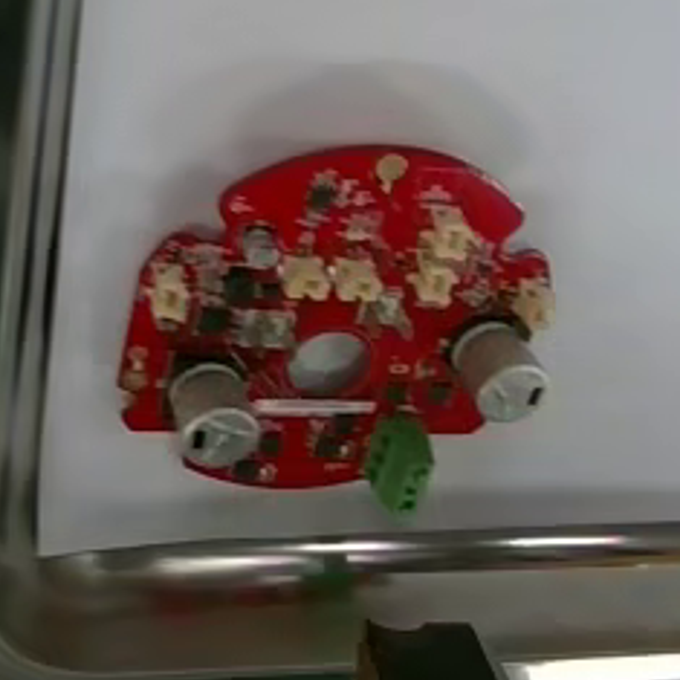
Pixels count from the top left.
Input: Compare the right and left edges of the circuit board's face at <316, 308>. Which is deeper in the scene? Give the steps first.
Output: Normal (right, down, forward): (0.31, 0.63, -0.72)
Result: right
